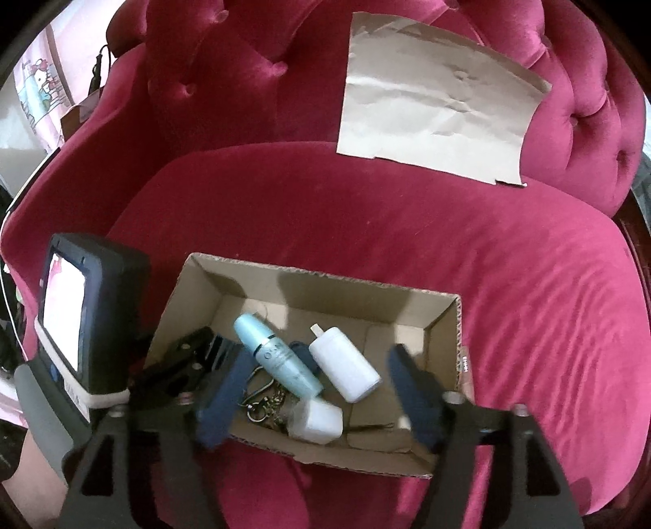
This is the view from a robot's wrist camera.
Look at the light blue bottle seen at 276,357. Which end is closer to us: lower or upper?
the lower end
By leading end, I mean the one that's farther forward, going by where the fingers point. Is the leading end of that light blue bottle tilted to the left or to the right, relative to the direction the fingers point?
to the left
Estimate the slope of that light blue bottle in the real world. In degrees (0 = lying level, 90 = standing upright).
2°
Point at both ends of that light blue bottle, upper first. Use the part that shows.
240,315 and 315,398
